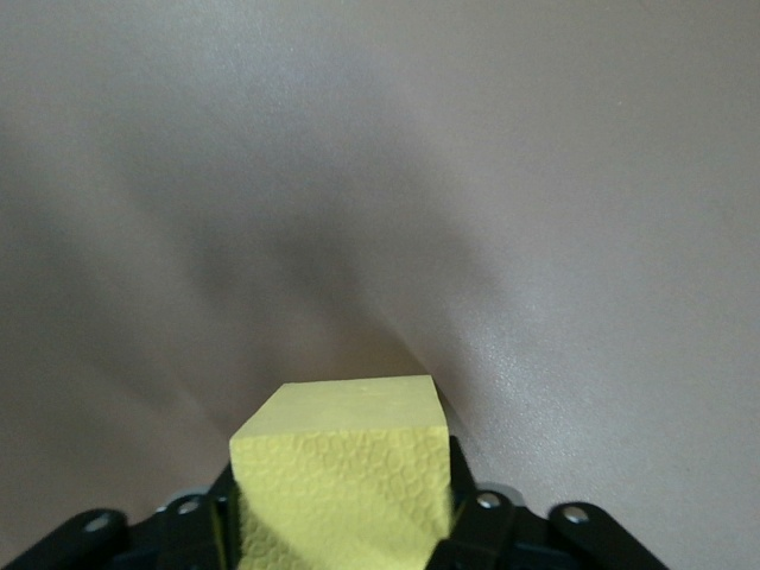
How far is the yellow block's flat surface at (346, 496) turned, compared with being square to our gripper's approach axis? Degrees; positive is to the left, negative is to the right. 3
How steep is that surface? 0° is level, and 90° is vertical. 1 degree
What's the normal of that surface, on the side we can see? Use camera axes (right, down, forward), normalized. (-0.04, 0.01, -1.00)
